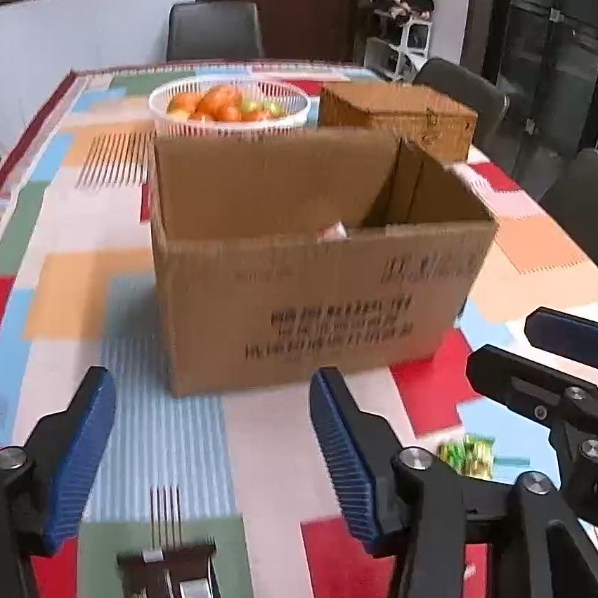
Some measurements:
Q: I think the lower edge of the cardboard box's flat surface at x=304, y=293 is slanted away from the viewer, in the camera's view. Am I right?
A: yes
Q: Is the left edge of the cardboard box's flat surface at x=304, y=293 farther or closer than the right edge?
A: closer
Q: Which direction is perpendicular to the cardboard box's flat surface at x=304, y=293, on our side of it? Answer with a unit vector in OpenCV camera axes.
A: [0.26, 0.71, -0.65]
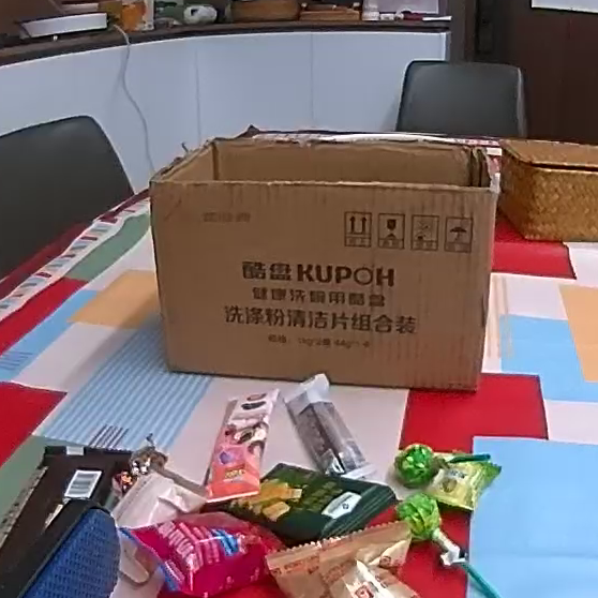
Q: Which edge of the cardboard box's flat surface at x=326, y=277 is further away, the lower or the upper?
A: the lower edge
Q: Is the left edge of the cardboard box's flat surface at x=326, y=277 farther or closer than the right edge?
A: farther
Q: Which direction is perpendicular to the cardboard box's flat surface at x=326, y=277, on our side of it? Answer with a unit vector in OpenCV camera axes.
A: [-0.21, 0.44, -0.88]
